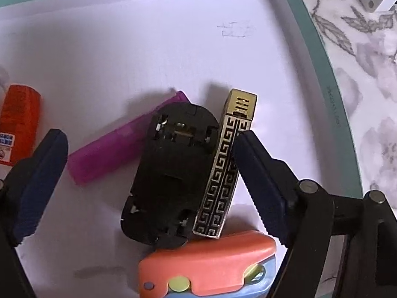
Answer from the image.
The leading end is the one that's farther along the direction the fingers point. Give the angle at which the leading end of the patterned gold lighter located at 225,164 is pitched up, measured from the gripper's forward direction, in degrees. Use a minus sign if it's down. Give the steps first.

Ends: upper 239,89; lower 205,236
Axis, lower to upper (right, down, forward): x=0.23, y=-0.95, z=0.20
Fingers: x=-0.17, y=-0.56, z=0.81
Result: 47

